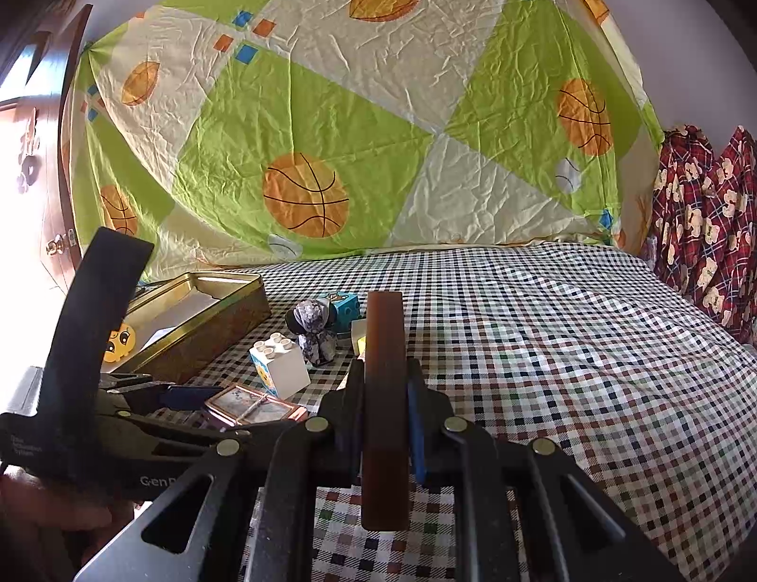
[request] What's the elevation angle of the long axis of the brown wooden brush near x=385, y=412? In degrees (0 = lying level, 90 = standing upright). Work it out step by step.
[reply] Ends: upper x=386, y=291; lower x=384, y=531
Axis, lower to upper (right, down, forward): x=0.02, y=-0.79, z=0.61
Up: x=-0.11, y=-0.91, z=-0.39
Result: 29 degrees
